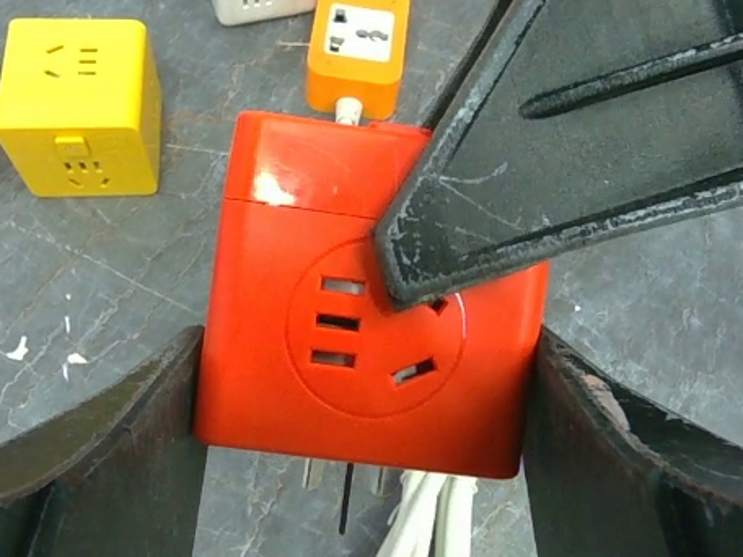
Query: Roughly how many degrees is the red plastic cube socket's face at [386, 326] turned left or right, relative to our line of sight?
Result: Right by 4 degrees.
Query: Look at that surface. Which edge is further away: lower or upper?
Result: The lower edge.
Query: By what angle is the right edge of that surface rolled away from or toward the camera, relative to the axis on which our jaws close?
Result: Away from the camera by 3 degrees.
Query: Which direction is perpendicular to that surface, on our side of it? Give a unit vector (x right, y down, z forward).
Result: [0.06, 0.10, -0.99]
